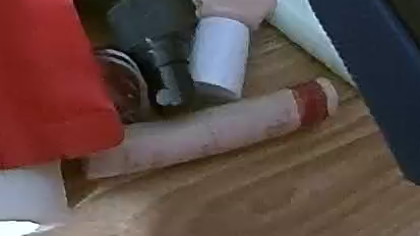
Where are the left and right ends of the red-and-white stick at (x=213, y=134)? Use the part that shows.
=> (x=83, y=164) and (x=339, y=92)
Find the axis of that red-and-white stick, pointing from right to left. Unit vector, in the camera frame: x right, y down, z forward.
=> (-0.89, 0.23, -0.41)
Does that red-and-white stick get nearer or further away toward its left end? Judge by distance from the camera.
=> nearer
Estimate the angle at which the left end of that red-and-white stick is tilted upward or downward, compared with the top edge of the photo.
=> 16 degrees down
